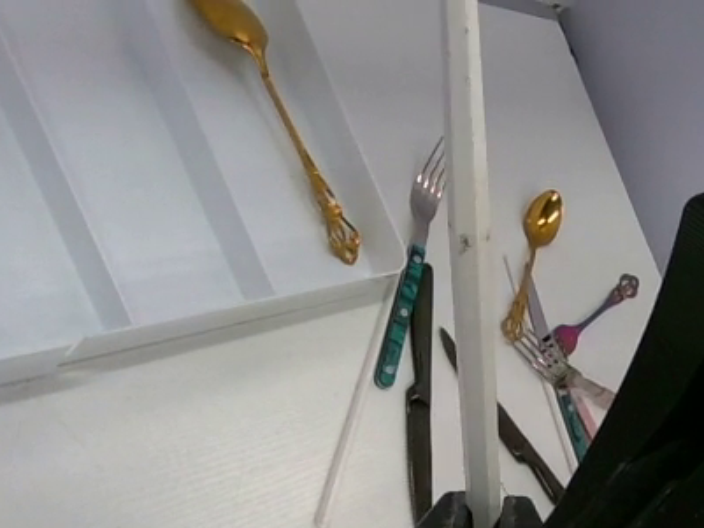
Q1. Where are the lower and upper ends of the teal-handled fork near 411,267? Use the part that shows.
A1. 384,388 and 440,139

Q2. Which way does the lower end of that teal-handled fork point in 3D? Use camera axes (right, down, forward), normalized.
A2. x=-0.23, y=0.74, z=-0.63

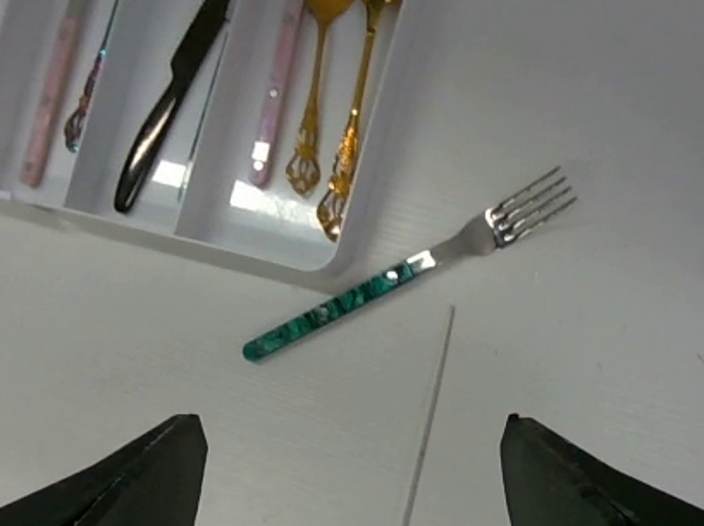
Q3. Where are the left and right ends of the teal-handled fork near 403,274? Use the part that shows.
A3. 243,354 and 572,189

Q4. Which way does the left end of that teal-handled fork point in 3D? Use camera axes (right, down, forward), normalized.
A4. x=-0.89, y=0.45, z=0.07

